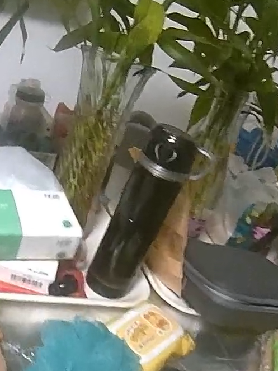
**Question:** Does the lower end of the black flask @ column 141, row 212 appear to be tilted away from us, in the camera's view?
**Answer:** yes

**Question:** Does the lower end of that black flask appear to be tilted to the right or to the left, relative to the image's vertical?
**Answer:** to the left

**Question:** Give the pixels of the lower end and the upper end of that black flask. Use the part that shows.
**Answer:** column 99, row 295 and column 180, row 130

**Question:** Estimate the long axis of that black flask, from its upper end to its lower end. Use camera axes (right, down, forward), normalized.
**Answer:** (-0.40, 0.85, 0.34)

